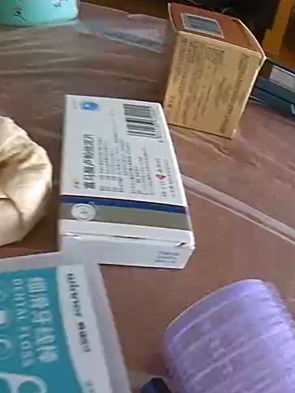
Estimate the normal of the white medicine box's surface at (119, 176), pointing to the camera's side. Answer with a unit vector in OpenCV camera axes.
(0.22, -0.69, -0.69)
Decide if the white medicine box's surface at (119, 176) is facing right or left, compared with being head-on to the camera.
right
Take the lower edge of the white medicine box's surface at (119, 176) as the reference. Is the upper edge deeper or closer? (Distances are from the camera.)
deeper
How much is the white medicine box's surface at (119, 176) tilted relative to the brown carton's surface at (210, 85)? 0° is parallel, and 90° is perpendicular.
88°
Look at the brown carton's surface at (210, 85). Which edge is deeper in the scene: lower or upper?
the lower edge
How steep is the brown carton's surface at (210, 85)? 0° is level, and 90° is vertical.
89°
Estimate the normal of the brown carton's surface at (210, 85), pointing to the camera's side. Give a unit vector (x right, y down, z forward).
(-0.08, 0.67, -0.74)
